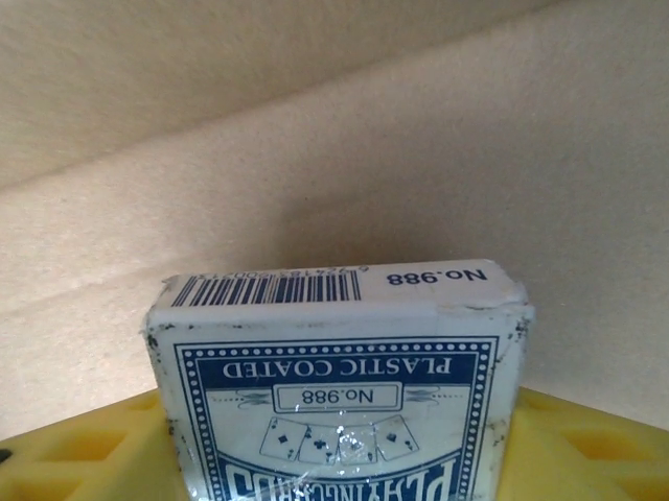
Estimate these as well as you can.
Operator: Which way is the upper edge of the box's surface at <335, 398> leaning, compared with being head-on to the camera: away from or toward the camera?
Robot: Toward.
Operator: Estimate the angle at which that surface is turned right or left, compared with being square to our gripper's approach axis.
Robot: 0 degrees.
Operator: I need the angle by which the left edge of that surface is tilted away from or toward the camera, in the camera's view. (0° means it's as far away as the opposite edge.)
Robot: Away by 1 degree.
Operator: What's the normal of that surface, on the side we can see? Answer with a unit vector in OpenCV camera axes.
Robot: (-0.02, 0.31, -0.95)
